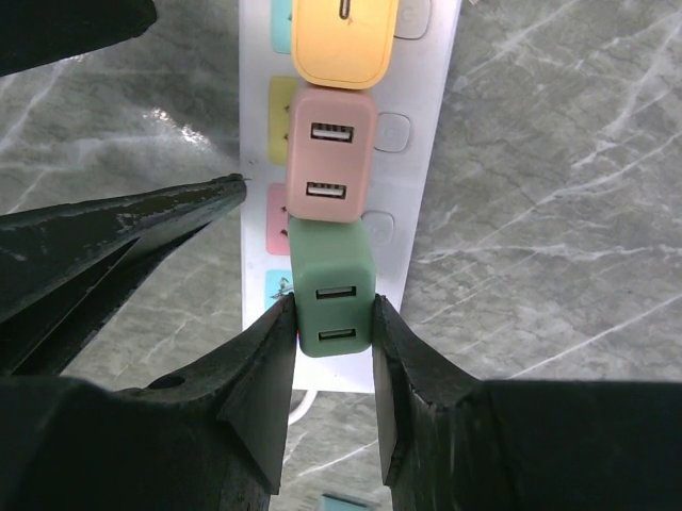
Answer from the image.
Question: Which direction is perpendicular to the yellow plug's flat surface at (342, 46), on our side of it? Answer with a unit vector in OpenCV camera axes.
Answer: (0.03, 0.45, -0.89)

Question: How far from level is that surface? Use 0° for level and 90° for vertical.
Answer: 2°.

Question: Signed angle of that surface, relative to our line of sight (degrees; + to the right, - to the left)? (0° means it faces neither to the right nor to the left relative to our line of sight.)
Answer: 2

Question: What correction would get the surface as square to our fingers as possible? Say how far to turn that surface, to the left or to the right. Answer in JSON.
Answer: {"turn": "left", "degrees": 3}

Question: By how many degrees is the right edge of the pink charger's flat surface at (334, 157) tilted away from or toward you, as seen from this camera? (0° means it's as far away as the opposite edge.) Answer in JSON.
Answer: {"direction": "none", "degrees": 0}

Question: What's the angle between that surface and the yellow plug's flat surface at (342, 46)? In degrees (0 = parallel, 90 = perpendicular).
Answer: 3°.

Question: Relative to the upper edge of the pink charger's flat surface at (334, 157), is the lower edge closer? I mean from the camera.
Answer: No.

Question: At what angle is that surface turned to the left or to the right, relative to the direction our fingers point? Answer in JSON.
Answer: {"direction": "right", "degrees": 3}

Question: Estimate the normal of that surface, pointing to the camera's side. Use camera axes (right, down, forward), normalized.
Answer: (0.02, 0.49, -0.87)

